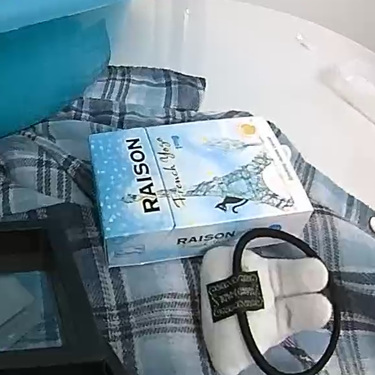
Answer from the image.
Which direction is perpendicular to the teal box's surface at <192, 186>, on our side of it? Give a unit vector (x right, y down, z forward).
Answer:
(0.12, -0.65, -0.75)
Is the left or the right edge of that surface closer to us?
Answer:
The left edge.
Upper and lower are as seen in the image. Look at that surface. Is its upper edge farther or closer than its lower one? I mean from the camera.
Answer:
Farther.
